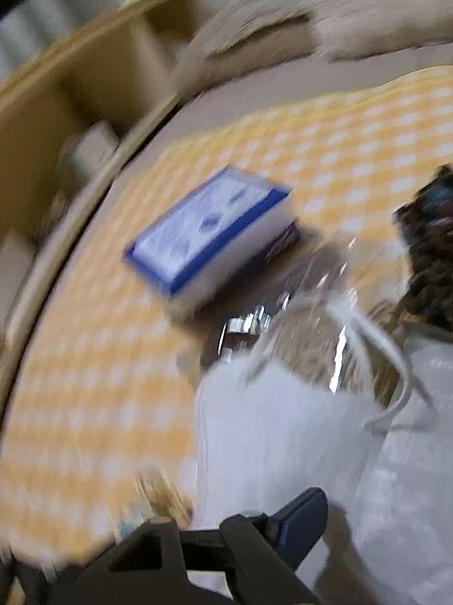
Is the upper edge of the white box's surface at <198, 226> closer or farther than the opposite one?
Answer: farther
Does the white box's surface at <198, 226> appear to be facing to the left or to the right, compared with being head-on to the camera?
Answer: to the left
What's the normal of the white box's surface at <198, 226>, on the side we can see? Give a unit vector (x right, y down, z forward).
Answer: x=-0.36, y=-0.61, z=-0.71
